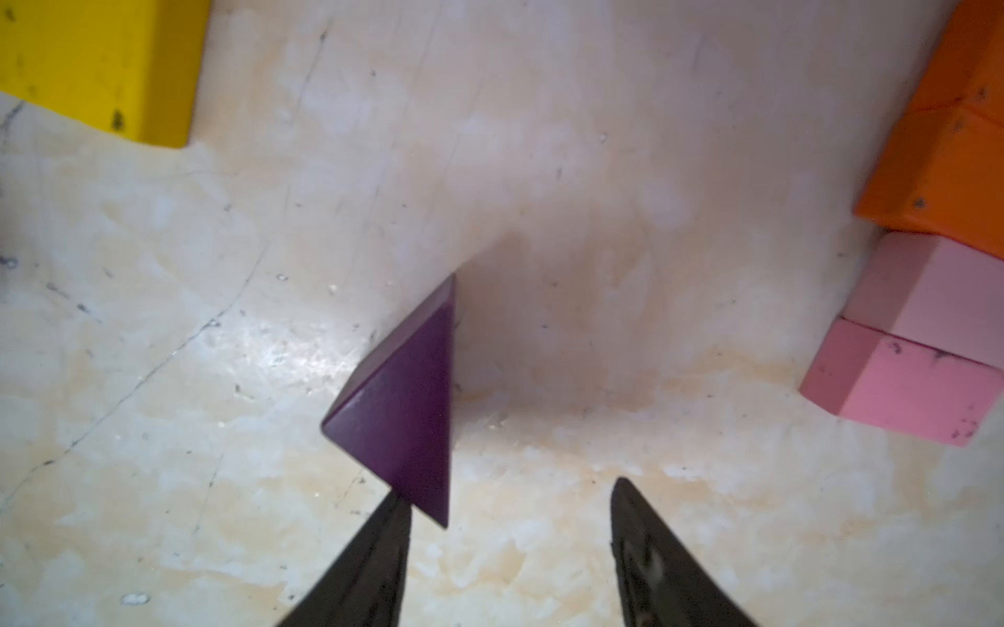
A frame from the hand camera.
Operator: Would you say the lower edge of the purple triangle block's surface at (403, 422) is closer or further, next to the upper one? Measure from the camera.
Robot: further
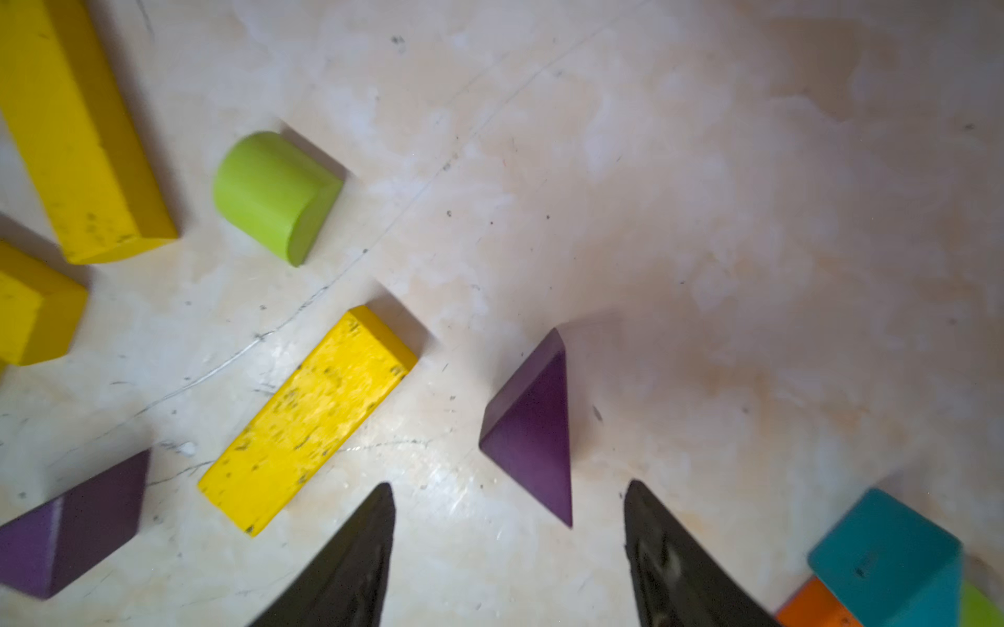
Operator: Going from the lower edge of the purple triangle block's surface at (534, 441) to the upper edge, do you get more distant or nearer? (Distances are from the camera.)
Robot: nearer
